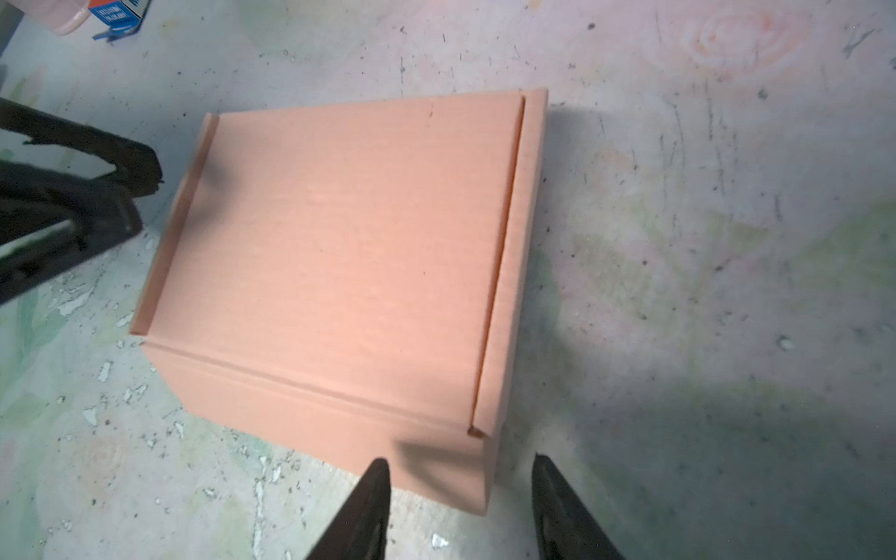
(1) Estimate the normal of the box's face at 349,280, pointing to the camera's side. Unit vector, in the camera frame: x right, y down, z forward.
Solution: x=-0.31, y=-0.27, z=-0.91
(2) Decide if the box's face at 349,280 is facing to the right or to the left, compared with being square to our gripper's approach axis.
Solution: To the left
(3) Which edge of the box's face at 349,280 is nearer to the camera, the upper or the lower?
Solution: The lower edge
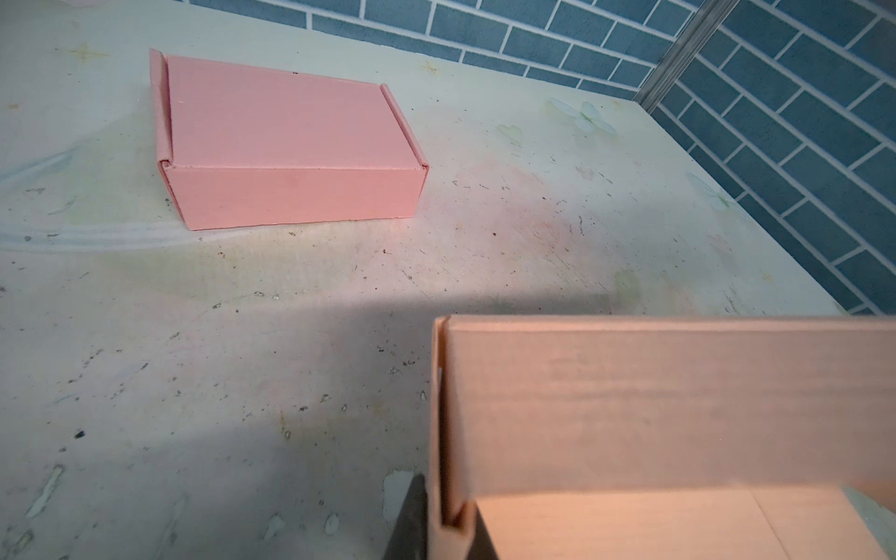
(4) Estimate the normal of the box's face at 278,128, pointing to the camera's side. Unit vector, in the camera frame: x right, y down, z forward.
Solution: x=0.33, y=-0.59, z=-0.74
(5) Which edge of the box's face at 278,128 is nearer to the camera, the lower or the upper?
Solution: The lower edge
